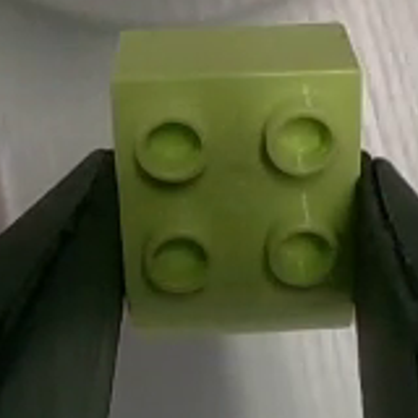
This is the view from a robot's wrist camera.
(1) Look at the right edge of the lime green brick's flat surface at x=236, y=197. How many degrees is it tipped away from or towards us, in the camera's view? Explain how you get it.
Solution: Normal (right, down, forward): (0.04, 0.36, -0.93)
Result: away from us by 4 deg
